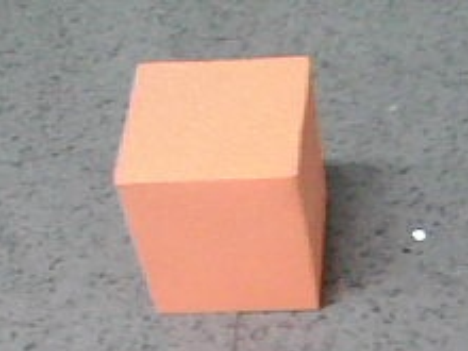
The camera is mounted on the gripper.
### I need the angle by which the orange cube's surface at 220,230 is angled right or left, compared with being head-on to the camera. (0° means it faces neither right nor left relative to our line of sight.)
8 degrees left

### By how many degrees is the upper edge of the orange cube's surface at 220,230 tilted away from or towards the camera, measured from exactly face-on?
43 degrees towards

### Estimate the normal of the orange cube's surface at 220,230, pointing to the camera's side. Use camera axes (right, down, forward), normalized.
x=-0.09, y=0.64, z=-0.76

